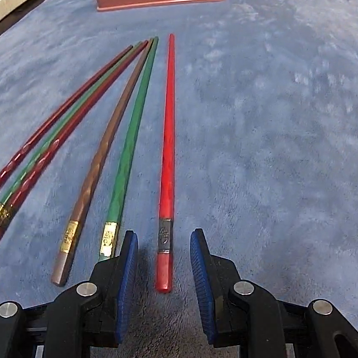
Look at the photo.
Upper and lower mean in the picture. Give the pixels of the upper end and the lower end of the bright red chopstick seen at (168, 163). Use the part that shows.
(171, 34) and (163, 293)
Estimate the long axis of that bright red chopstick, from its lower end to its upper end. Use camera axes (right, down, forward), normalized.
x=0.00, y=-0.86, z=0.51
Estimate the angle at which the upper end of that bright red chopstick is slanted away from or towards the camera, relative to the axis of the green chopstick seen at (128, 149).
0°
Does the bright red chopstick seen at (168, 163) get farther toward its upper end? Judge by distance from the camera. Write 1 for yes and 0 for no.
1
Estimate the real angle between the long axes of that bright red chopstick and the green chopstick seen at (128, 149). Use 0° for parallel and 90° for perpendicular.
4°
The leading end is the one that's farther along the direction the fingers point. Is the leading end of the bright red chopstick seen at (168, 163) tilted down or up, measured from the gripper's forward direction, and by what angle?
Up by 44°
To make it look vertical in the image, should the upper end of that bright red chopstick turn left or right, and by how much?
Turn it left by 2°
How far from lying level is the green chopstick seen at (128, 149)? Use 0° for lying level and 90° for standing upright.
1°
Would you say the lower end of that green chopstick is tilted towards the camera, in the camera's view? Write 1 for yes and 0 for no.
1
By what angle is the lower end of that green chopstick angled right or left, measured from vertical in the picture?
Left by 12°
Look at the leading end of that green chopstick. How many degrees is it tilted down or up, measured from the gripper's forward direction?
Up by 43°
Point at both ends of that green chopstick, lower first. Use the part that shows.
(106, 262) and (155, 37)
